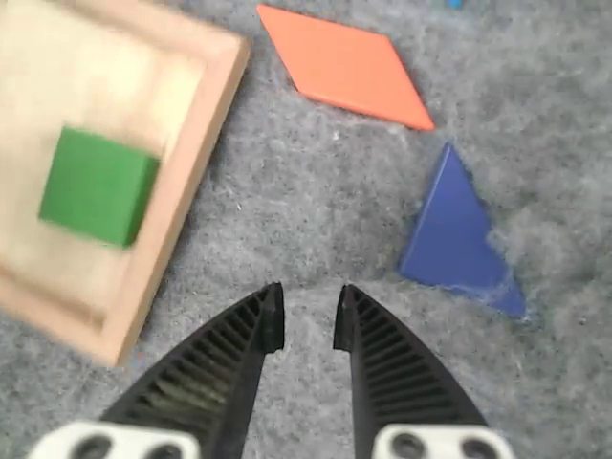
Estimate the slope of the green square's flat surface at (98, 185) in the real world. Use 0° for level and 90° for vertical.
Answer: 2 deg.
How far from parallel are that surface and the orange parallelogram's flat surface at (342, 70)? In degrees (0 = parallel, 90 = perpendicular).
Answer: 2 deg.
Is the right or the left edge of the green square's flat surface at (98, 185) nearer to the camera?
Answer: The right edge.
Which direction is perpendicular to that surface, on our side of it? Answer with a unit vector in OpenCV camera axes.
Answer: (-0.16, 0.05, -0.99)
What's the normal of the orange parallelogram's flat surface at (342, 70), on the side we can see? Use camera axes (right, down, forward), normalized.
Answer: (-0.15, 0.09, -0.98)
